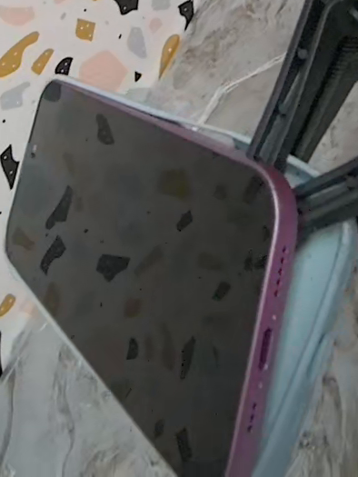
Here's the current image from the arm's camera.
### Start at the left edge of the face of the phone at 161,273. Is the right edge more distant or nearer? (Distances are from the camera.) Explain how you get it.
Normal (right, down, forward): x=-0.66, y=-0.05, z=-0.75
Result: nearer

